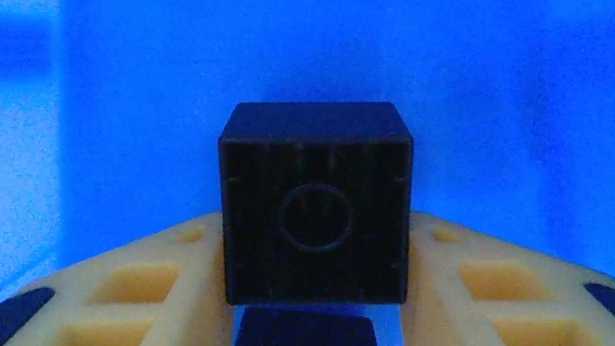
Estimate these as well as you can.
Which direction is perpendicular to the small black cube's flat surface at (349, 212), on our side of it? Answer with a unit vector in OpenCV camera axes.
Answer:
[-0.03, 0.35, -0.94]
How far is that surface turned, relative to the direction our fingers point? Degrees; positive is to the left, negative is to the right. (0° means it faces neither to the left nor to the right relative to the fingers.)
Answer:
1
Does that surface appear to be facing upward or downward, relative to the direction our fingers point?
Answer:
Up.
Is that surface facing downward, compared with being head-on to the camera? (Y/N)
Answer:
Y
